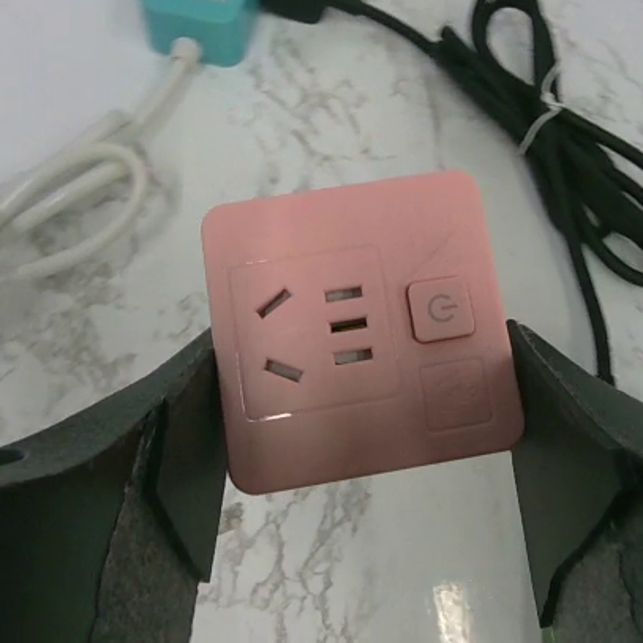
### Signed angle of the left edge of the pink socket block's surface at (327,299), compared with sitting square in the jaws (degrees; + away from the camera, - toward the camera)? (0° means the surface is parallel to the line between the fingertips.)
-2

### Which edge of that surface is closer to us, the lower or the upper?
lower

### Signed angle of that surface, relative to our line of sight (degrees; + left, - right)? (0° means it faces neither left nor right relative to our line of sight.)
3

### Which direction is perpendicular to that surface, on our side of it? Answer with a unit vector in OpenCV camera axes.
x=-0.06, y=-0.11, z=-0.99

